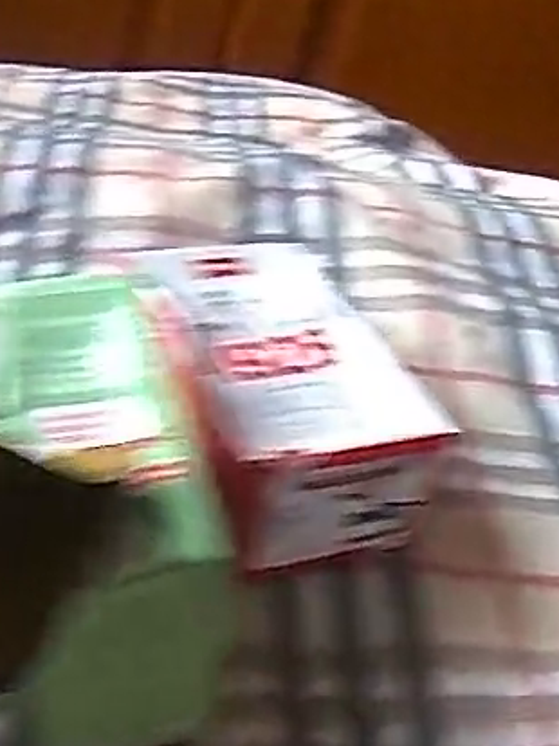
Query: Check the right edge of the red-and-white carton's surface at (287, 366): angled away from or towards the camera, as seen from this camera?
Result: Away from the camera.
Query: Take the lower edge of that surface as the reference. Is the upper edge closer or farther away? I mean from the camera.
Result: Farther away.
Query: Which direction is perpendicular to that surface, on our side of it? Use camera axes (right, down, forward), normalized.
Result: x=0.15, y=-0.80, z=-0.58
